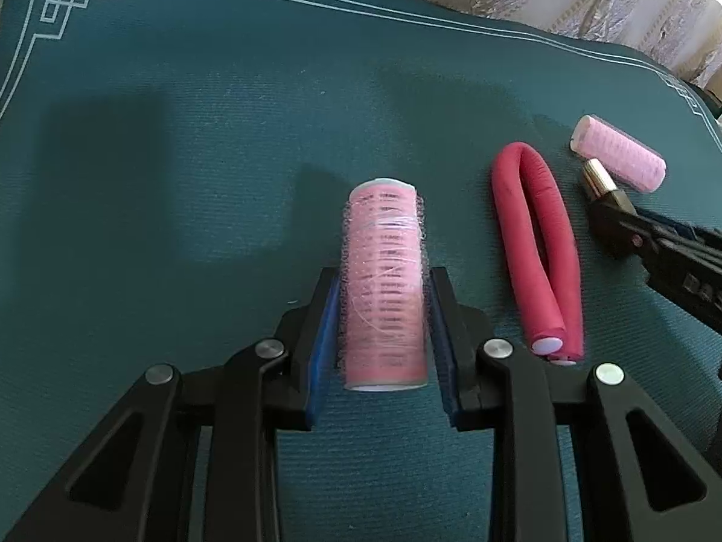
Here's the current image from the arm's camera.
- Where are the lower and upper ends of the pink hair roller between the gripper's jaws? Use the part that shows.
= [386, 391] and [379, 178]
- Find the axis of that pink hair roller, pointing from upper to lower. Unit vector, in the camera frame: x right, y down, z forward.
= x=0.00, y=0.95, z=-0.33
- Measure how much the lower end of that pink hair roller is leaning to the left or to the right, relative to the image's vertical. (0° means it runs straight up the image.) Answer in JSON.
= {"direction": "right", "degrees": 2}
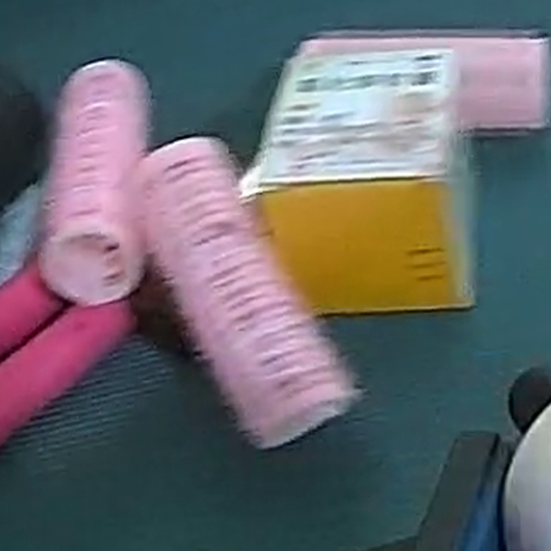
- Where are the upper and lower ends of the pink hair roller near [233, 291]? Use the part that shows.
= [166, 145] and [306, 434]
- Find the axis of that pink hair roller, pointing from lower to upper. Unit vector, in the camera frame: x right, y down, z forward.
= x=-0.43, y=-0.84, z=0.33
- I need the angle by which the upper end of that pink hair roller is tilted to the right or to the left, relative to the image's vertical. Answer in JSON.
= {"direction": "left", "degrees": 26}
